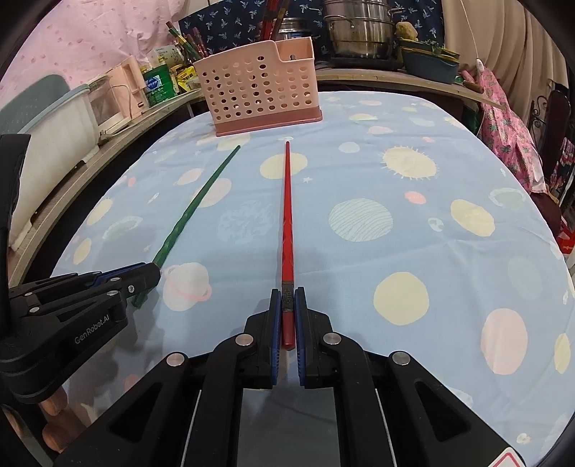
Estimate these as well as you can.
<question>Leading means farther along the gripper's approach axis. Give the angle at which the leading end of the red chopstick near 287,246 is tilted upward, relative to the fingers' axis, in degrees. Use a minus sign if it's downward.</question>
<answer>33</answer>
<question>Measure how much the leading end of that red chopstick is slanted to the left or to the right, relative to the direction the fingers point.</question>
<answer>0 degrees</answer>
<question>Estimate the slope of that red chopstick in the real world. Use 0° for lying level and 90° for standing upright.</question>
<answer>2 degrees</answer>
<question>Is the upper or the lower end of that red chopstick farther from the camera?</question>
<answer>the upper end</answer>
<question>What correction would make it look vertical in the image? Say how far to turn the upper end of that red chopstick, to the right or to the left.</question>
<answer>0 degrees</answer>
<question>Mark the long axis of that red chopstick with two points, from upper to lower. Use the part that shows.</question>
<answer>287,141 and 287,350</answer>
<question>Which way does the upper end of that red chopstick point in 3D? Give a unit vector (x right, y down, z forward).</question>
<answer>x=0.00, y=-0.72, z=0.70</answer>
